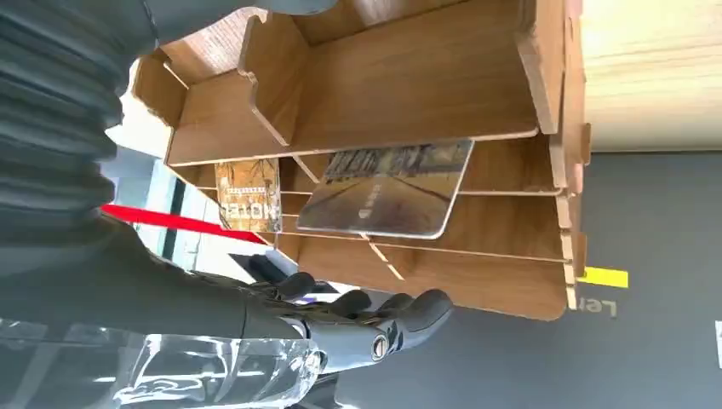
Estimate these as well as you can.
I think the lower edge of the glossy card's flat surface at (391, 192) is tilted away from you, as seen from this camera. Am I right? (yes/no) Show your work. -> Normal (right, down, forward): (-0.43, -0.65, -0.63)
Result: No
